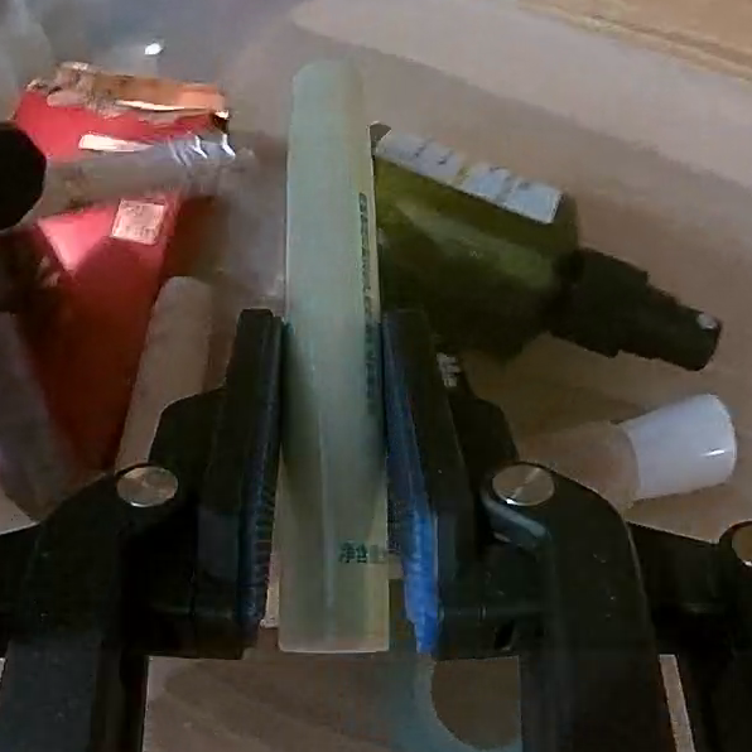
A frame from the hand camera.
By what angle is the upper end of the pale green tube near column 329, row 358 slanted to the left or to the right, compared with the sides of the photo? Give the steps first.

Ends: upper column 327, row 61; lower column 330, row 652
Result: 0°

